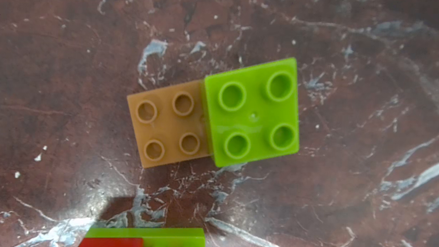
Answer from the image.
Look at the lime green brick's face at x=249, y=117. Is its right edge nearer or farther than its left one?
Farther

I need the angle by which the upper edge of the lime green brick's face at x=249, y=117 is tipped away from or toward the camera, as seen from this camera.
5° toward the camera

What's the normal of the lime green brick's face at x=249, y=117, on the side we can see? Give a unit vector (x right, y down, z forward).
x=0.11, y=0.09, z=-0.99

